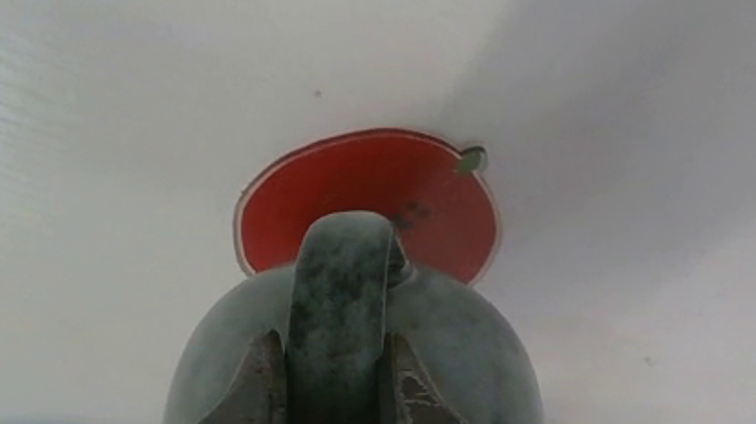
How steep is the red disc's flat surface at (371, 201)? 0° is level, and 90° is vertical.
1 degree.
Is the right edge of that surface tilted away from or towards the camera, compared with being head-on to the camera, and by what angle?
Away from the camera by 10 degrees.
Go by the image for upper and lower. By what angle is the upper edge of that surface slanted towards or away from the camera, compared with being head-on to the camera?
Towards the camera by 47 degrees.
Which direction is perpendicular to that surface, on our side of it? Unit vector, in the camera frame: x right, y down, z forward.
x=0.12, y=0.73, z=-0.67
